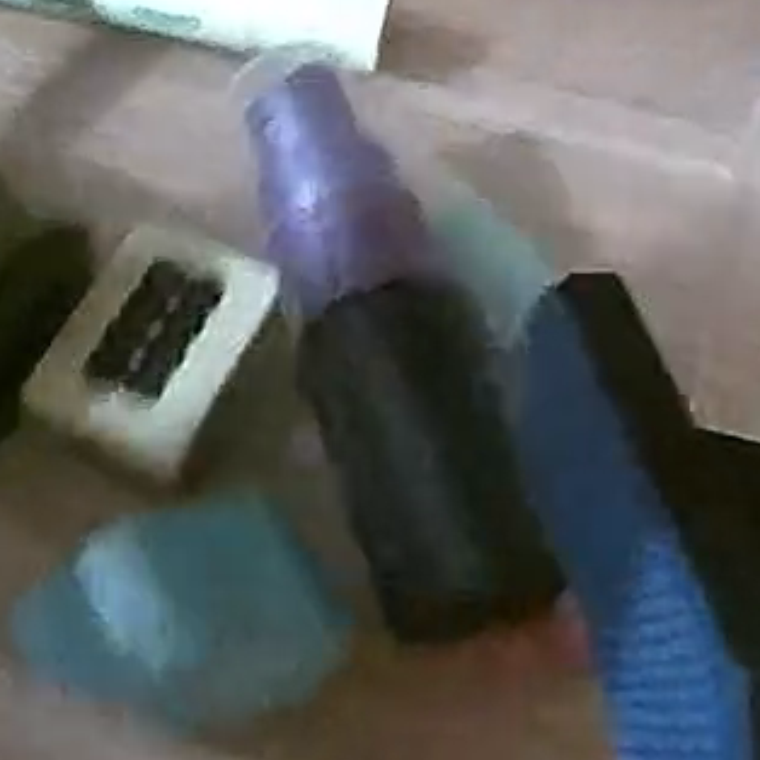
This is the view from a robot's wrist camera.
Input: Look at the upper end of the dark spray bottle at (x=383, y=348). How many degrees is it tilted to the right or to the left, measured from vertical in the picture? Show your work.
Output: Ends: upper (x=285, y=60); lower (x=479, y=636)
Result: 19° left.
